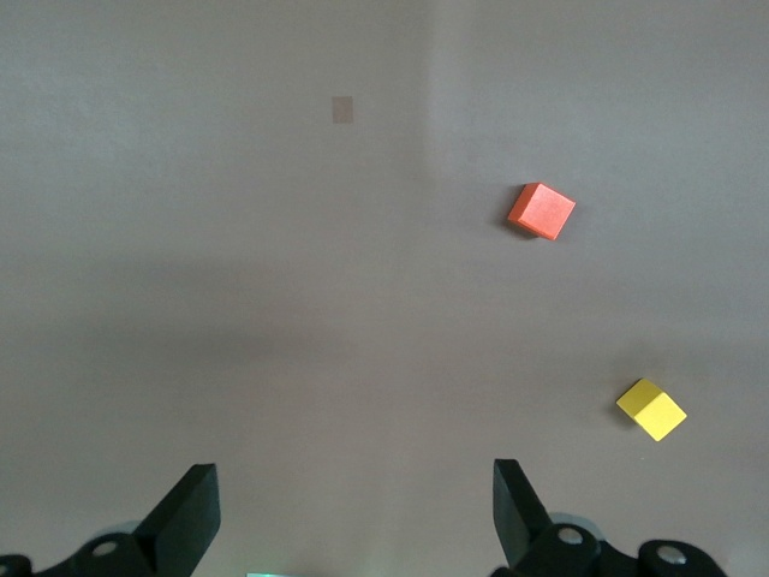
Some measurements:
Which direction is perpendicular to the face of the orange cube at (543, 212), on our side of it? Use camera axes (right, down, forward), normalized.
[0.02, 0.17, -0.98]
